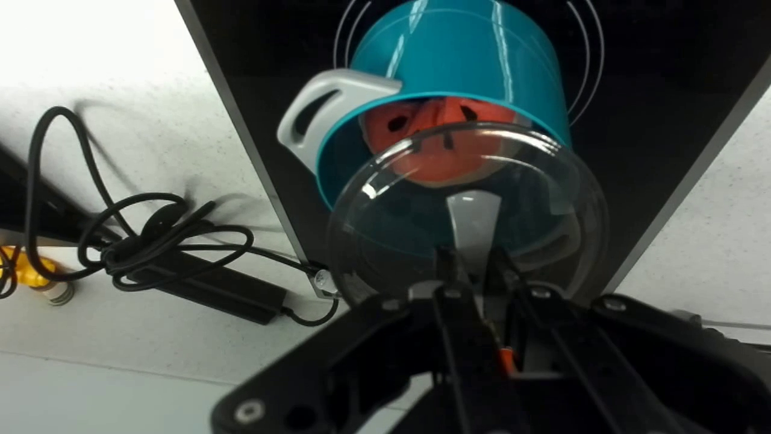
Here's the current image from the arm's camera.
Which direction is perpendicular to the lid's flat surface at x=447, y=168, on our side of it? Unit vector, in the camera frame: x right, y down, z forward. x=-0.01, y=0.52, z=-0.85
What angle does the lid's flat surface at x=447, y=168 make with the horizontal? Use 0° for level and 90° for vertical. 26 degrees
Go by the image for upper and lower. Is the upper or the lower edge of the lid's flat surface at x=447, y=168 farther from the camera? lower
